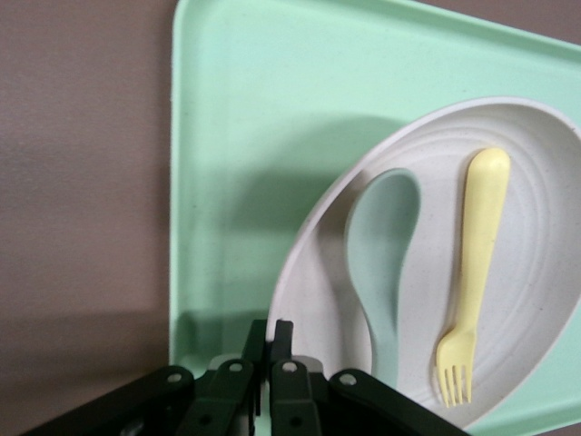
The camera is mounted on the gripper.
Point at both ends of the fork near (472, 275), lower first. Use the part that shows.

(448, 407) and (495, 148)

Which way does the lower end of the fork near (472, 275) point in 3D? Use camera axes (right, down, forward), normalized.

(0.00, 0.96, 0.29)

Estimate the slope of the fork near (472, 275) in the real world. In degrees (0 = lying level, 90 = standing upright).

10°

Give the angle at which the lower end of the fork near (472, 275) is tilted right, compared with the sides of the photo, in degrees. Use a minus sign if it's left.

-10

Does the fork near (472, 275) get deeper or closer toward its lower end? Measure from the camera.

deeper

